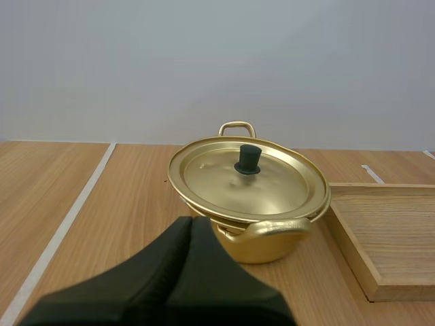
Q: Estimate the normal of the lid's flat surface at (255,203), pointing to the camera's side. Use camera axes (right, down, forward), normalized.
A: x=0.08, y=-0.85, z=-0.52
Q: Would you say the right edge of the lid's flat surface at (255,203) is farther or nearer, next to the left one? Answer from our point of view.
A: farther
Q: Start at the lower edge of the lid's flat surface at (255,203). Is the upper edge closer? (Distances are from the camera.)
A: no
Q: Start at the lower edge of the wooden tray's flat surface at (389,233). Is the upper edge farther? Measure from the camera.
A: yes
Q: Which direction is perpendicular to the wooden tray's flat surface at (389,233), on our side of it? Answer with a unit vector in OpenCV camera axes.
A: x=0.05, y=-0.85, z=-0.52
